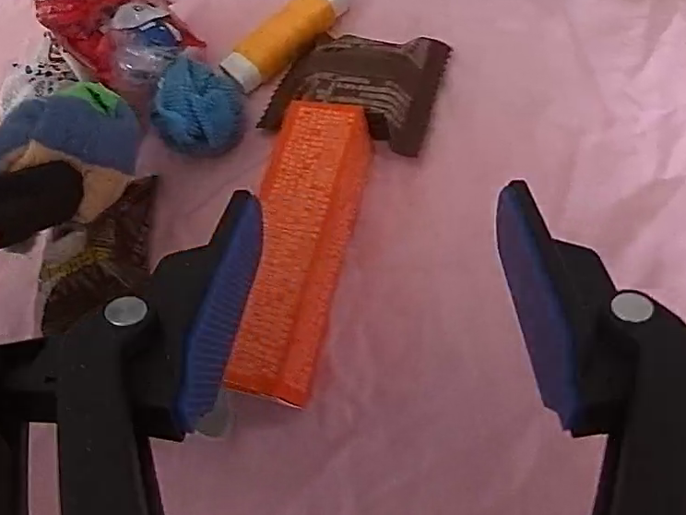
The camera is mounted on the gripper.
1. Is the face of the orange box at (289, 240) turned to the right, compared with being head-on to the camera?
No.
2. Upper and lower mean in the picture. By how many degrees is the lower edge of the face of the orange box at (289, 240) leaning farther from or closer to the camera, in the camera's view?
Closer by 24°.
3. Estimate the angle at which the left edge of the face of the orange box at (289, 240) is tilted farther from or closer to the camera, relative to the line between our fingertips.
Farther by 7°.
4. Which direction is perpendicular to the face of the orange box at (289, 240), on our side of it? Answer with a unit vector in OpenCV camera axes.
[-0.17, -0.37, -0.91]
